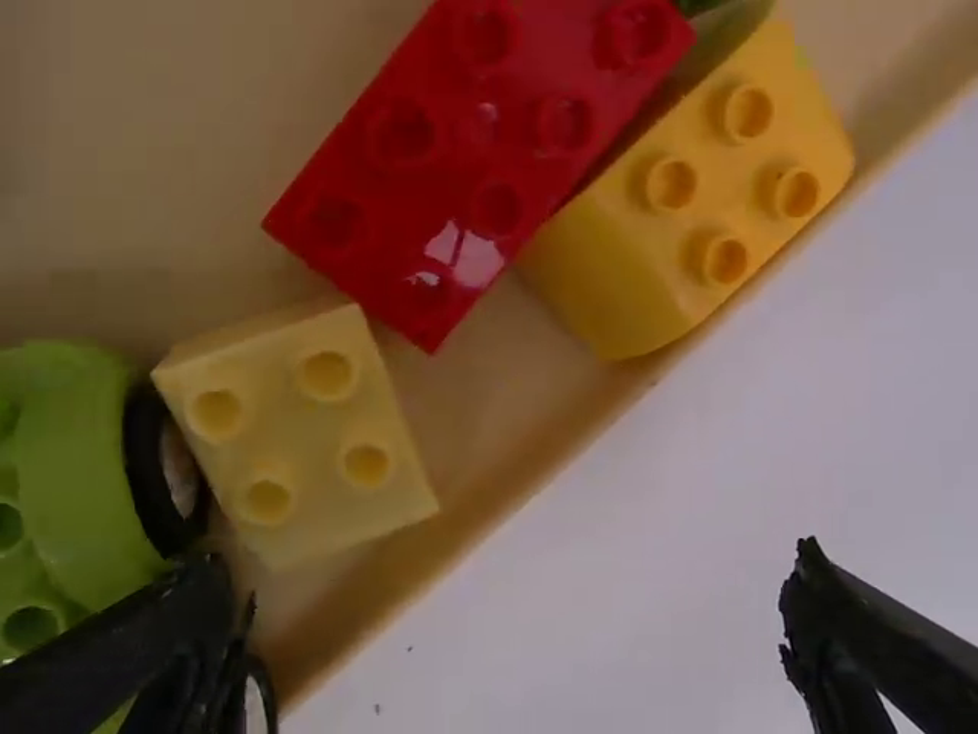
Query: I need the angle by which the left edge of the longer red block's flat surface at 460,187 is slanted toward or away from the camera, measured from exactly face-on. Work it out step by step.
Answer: Normal (right, down, forward): x=0.16, y=0.27, z=-0.95
Result: 6 degrees toward the camera
